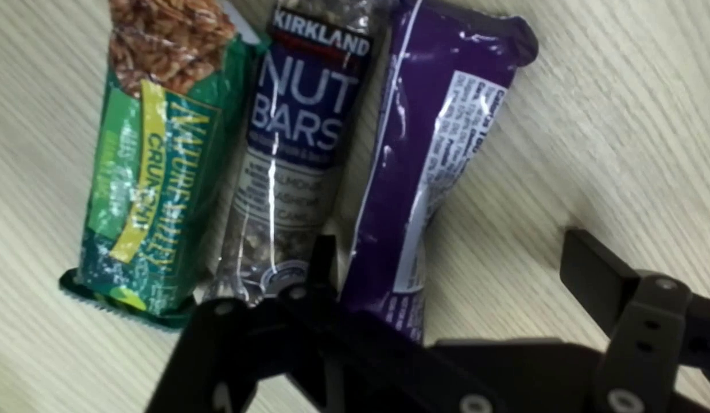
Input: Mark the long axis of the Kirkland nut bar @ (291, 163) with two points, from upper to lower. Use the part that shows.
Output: (327, 14) and (256, 306)
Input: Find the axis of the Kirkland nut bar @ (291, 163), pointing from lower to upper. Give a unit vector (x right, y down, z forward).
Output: (0.28, -0.90, -0.34)
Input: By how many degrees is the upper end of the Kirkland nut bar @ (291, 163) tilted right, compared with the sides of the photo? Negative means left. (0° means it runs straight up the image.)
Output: 14
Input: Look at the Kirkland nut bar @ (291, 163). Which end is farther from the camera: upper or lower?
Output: lower
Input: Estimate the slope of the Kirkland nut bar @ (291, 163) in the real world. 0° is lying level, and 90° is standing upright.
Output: 1°
